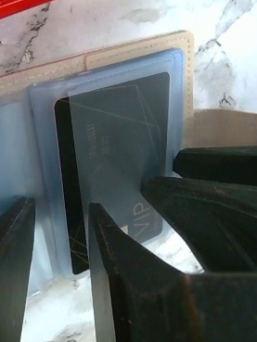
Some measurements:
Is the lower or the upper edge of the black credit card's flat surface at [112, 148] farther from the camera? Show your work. Normal (right, down, forward): x=0.60, y=0.37, z=-0.71
Result: lower
